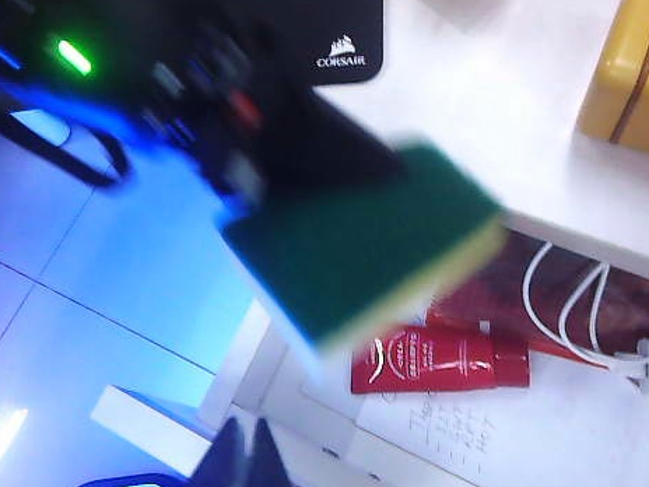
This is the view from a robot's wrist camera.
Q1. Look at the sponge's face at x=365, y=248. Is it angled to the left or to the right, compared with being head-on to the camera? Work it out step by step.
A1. Normal (right, down, forward): (0.09, -0.48, -0.87)
Result: to the right

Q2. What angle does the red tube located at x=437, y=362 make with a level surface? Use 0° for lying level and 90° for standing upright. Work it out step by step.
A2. Ends: right x=529, y=357; left x=350, y=366
Axis, left to right (right, down, forward): (0.96, -0.11, -0.26)
Up: (-0.16, -0.32, -0.93)
Result: 7 degrees

